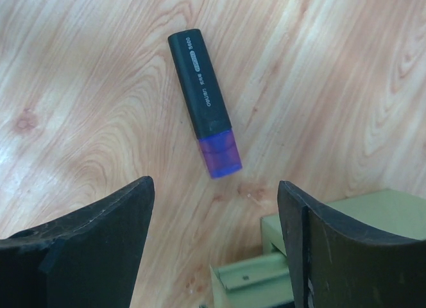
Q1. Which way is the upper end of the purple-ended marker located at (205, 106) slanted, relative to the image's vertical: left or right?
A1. Left.

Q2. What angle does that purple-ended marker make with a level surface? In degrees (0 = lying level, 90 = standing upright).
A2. 4°.

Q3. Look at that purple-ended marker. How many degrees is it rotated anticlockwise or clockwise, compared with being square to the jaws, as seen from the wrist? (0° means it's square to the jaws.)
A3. Anticlockwise by 22°.

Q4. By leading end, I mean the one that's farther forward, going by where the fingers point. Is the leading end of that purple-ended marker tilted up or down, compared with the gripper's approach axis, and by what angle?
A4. Up by 51°.

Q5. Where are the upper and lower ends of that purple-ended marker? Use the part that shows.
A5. (181, 31) and (227, 174)

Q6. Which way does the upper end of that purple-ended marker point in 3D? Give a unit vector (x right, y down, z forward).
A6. x=-0.31, y=-0.94, z=-0.17

